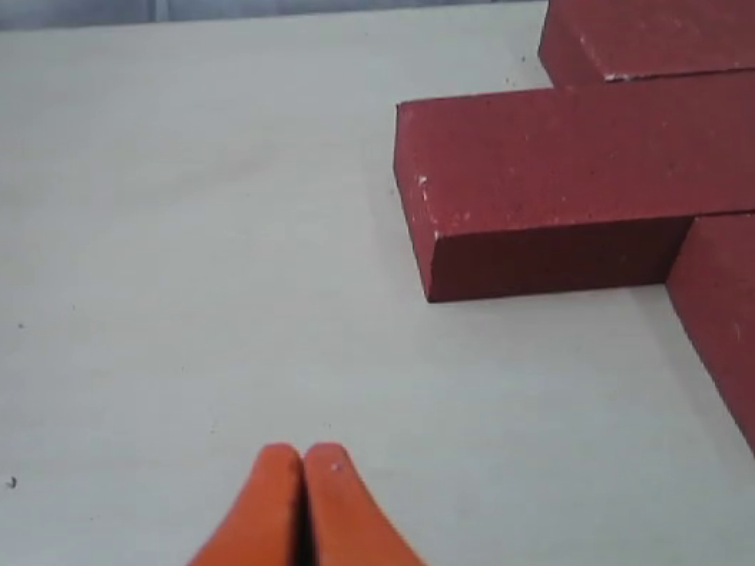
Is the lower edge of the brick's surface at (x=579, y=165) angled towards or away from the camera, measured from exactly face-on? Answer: towards the camera
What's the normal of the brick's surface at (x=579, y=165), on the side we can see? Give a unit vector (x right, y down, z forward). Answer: [0.04, -0.68, -0.73]
